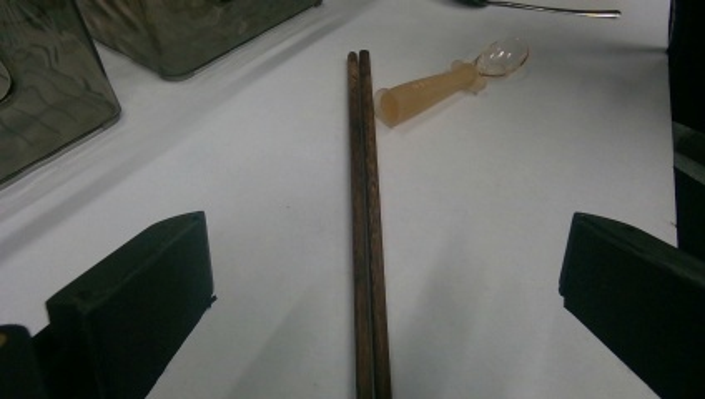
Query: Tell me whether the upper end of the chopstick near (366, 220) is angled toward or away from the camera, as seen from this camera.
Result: Away from the camera.
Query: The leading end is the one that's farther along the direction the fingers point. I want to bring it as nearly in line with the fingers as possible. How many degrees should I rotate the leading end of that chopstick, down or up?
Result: Turn it 33 degrees down.
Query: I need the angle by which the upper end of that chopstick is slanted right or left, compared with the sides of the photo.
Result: 3 degrees left.
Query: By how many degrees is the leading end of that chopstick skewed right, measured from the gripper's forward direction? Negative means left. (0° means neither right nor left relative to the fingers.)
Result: -1
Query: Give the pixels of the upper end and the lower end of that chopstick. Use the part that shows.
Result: (358, 51) and (374, 398)
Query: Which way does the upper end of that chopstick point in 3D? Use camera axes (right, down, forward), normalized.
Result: (-0.02, -0.79, 0.62)
